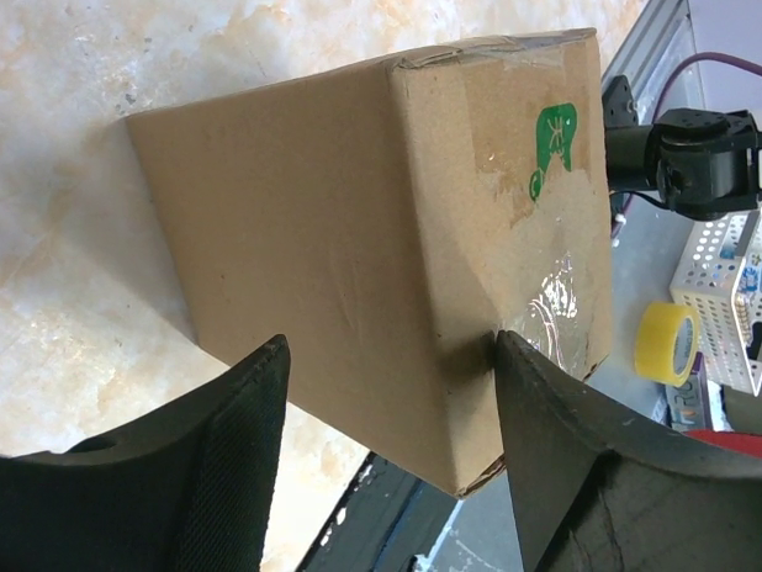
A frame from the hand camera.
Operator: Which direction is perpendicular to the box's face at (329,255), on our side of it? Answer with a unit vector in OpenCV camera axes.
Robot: (-0.74, 0.34, -0.58)
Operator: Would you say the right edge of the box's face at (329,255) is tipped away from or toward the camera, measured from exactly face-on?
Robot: Toward the camera
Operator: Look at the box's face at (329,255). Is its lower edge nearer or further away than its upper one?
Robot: Further away
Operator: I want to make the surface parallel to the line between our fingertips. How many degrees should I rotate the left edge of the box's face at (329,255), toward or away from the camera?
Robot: Turn it toward the camera by 46 degrees
